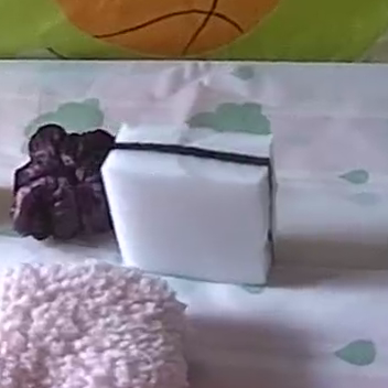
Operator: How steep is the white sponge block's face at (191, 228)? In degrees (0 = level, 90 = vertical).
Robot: 87°
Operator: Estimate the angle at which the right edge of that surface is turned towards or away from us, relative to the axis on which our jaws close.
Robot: 14° towards
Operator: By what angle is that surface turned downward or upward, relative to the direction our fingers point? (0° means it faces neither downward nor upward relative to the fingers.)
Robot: 13° down
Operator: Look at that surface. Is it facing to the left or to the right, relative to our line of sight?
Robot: left
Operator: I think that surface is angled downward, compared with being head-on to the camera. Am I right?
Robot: yes
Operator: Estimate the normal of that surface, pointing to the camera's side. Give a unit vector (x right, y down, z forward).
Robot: [-0.21, 0.63, -0.75]
